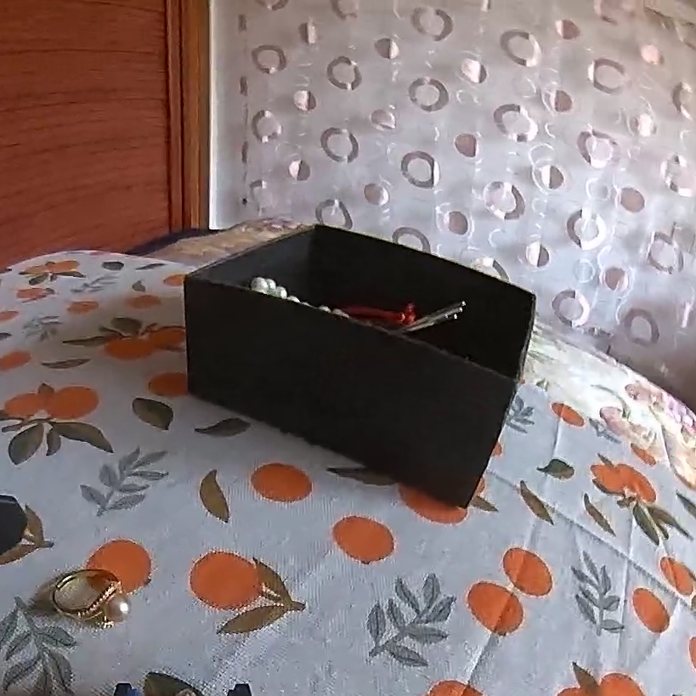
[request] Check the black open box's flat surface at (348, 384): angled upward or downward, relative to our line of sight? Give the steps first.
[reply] Normal (right, down, forward): [-0.37, 0.37, -0.85]
Result: down
